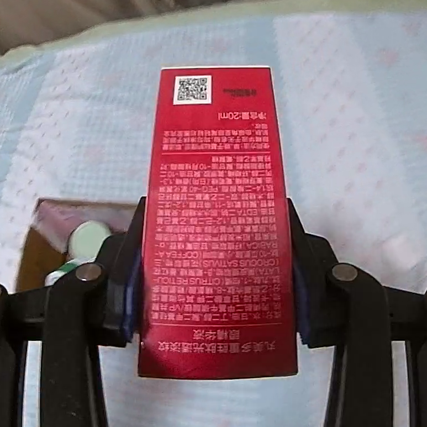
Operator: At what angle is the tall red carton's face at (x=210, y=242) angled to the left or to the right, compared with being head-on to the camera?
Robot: 1° left.
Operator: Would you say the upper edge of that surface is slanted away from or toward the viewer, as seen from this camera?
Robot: Away.
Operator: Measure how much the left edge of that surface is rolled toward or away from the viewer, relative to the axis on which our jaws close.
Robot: 1° away.
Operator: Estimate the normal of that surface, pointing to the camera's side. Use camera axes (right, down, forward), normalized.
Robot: [-0.01, -0.29, -0.96]
